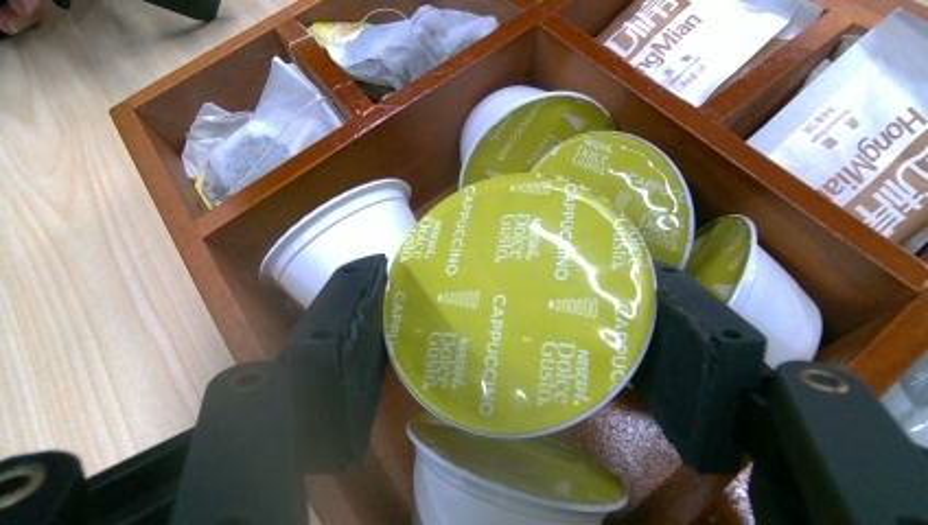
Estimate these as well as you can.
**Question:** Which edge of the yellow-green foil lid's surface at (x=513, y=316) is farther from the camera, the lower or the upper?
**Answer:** the upper edge

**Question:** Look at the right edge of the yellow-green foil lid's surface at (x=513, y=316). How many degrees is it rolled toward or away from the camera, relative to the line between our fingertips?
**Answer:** 12 degrees toward the camera

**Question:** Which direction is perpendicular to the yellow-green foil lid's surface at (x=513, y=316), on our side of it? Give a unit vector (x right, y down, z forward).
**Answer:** x=-0.20, y=-0.31, z=-0.93

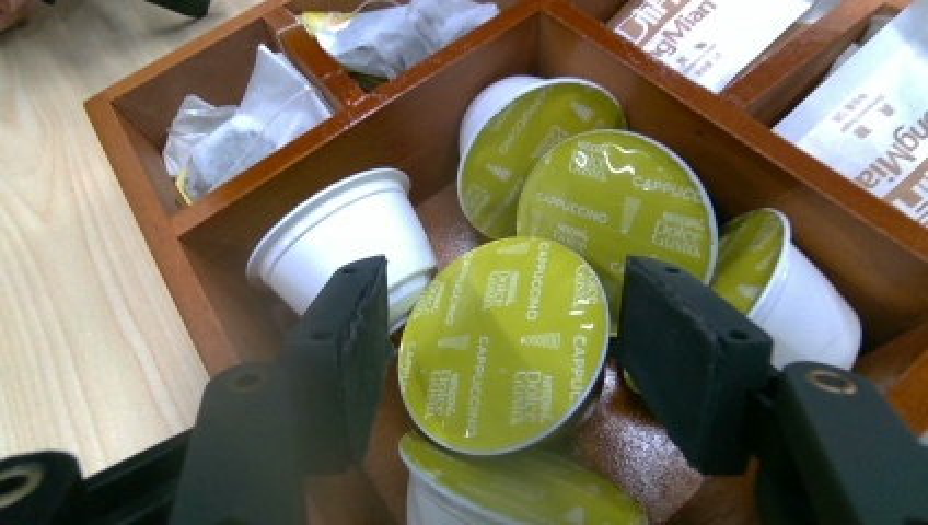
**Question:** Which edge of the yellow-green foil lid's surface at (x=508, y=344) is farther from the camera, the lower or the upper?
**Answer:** the upper edge

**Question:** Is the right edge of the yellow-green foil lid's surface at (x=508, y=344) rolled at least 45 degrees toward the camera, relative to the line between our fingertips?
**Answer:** no

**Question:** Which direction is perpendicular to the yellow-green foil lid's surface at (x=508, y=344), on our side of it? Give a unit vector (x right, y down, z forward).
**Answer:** x=-0.44, y=-0.53, z=-0.73

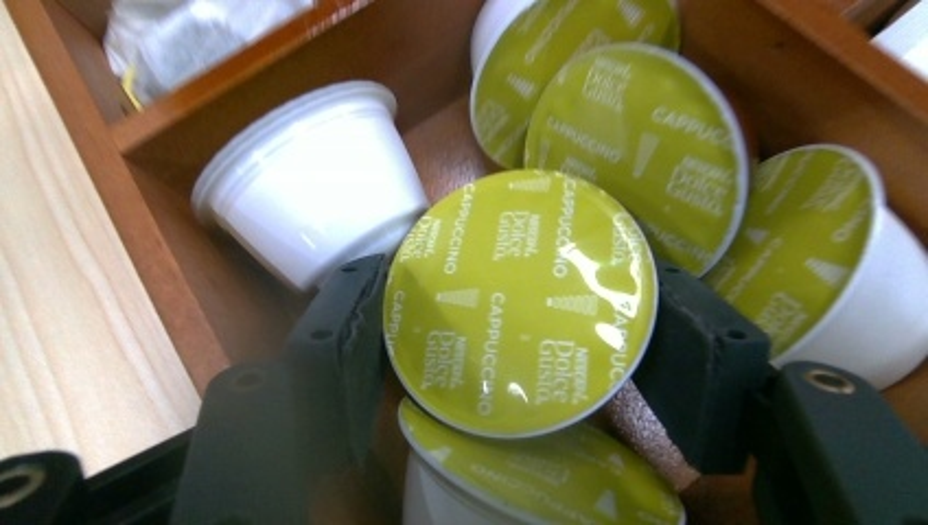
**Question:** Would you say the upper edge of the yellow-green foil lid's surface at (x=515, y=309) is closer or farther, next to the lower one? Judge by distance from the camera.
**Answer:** farther

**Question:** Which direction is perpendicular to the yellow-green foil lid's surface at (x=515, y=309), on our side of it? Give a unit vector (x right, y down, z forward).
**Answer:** x=-0.26, y=-0.41, z=-0.88

